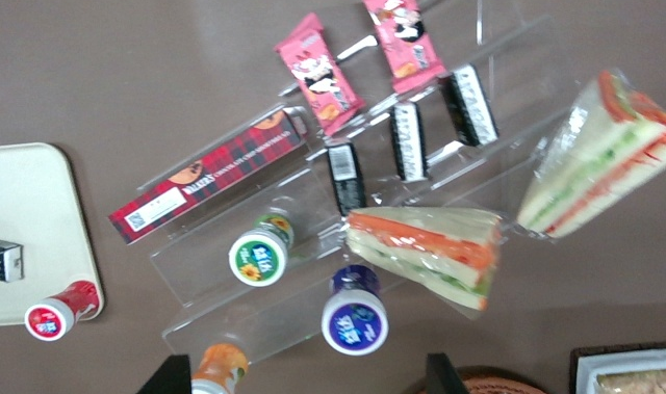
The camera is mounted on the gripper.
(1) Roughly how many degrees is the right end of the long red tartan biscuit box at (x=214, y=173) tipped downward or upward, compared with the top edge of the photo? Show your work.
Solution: Ends: right (x=301, y=119); left (x=118, y=232)
Result: Upward by 32°.
